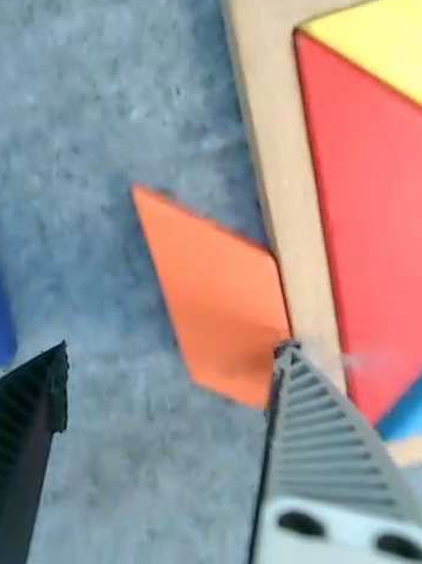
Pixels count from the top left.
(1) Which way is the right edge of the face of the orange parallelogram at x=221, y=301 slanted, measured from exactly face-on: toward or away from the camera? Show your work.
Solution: Normal (right, down, forward): x=0.15, y=0.42, z=-0.89
Result: away
